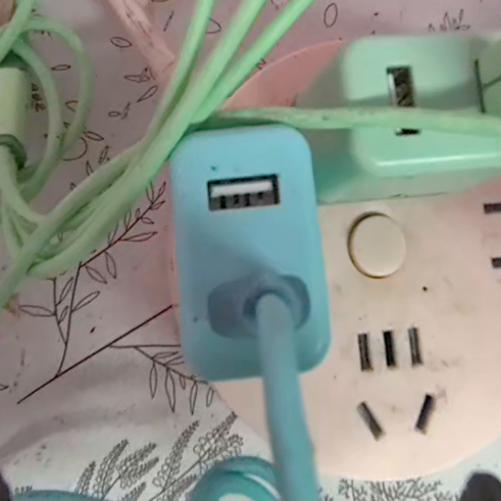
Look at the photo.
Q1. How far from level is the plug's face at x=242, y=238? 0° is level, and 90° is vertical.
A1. 5°

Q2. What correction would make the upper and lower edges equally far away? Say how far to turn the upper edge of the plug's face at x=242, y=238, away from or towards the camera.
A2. Turn it towards the camera by 6°

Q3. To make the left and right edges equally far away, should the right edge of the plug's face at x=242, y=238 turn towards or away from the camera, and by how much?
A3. Turn it towards the camera by 3°

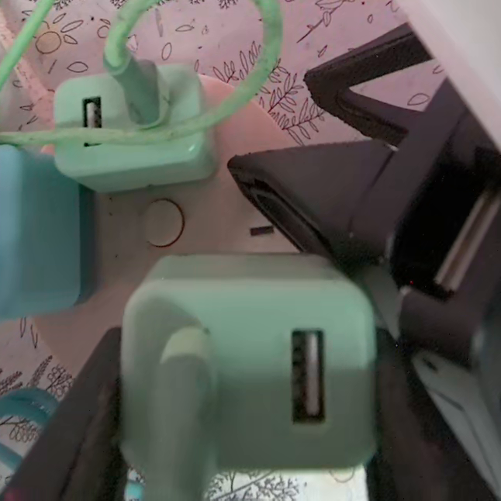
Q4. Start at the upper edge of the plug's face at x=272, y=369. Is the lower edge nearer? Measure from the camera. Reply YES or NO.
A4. NO

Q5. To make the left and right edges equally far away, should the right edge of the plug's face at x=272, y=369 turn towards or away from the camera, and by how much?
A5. Turn it away from the camera by 1°

